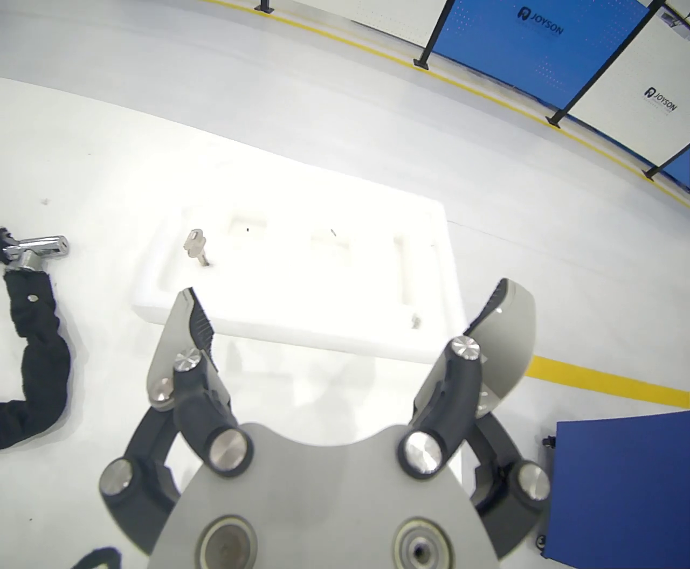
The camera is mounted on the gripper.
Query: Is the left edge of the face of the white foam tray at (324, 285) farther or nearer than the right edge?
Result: nearer
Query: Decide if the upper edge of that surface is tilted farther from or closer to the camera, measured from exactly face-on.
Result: farther
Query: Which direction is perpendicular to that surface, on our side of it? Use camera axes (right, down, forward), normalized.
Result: (0.22, -0.48, -0.85)
